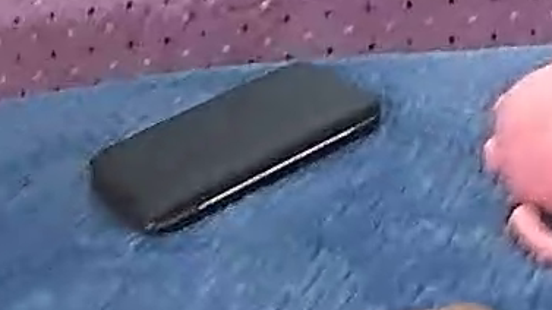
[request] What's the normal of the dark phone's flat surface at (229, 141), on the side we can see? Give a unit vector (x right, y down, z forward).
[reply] [-0.11, -0.82, -0.56]
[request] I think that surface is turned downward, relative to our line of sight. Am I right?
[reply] Nope
